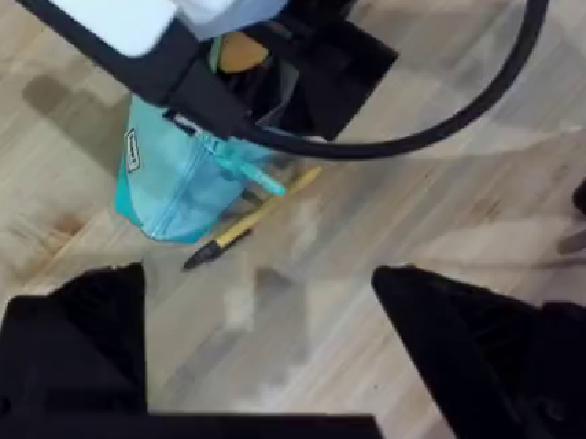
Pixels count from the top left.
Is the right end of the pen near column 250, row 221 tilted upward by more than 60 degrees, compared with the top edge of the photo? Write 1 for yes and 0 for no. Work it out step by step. Ends: right column 320, row 167; left column 184, row 271
Result: 0
